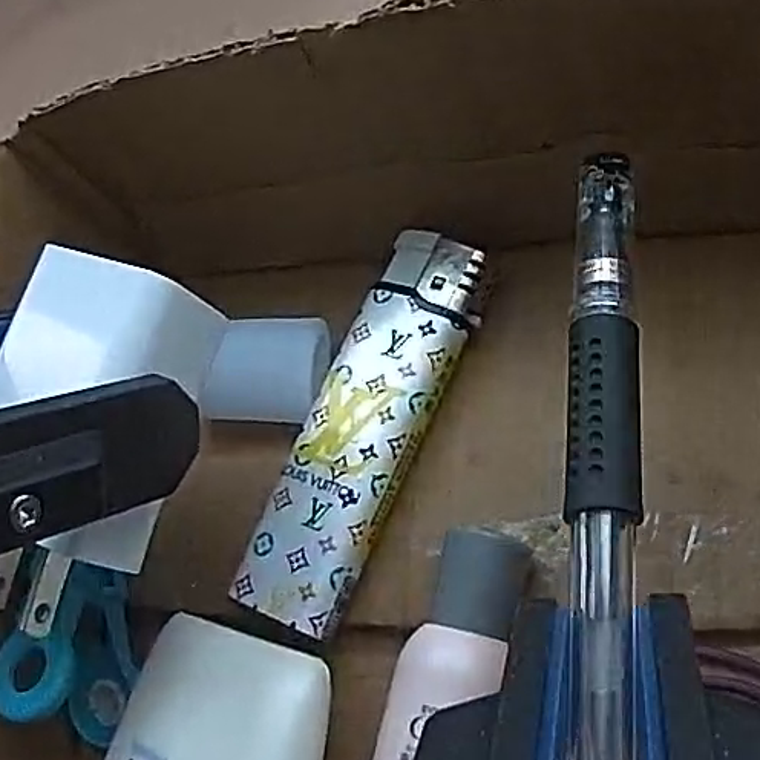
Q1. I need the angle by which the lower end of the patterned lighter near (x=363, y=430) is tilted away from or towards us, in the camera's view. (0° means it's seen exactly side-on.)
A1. 8 degrees towards.

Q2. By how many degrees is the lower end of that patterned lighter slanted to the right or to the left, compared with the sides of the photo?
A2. 27 degrees left.

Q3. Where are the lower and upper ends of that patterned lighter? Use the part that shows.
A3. (x=271, y=620) and (x=461, y=242)

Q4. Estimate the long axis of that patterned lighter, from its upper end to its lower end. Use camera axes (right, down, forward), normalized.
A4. [-0.45, 0.87, -0.18]

